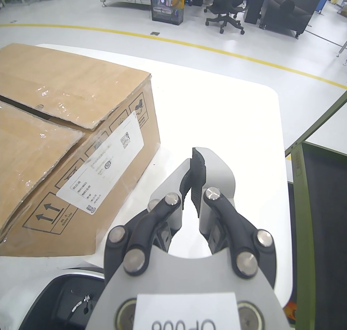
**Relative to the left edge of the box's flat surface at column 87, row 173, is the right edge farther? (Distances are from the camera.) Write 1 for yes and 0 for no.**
1

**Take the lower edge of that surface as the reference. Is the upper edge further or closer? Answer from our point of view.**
closer

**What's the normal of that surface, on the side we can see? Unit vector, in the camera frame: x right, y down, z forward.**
[0.91, 0.35, -0.23]

